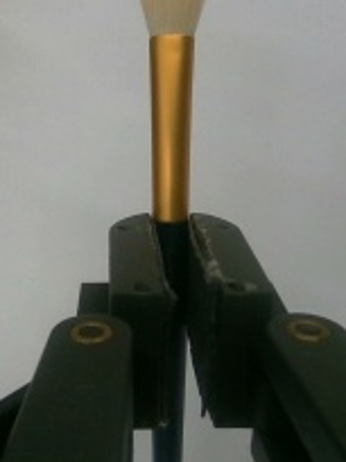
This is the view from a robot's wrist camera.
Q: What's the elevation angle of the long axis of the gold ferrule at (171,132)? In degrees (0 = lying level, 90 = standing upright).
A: 33 degrees
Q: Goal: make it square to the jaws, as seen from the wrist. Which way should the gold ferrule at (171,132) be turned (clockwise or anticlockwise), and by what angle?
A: turn it 1 degree anticlockwise
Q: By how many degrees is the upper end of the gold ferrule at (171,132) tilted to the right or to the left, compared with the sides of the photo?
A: 2 degrees right
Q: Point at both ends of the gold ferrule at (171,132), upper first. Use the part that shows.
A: (175,34) and (168,220)
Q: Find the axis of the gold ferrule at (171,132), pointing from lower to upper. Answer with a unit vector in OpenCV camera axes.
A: [0.04, -0.97, -0.24]
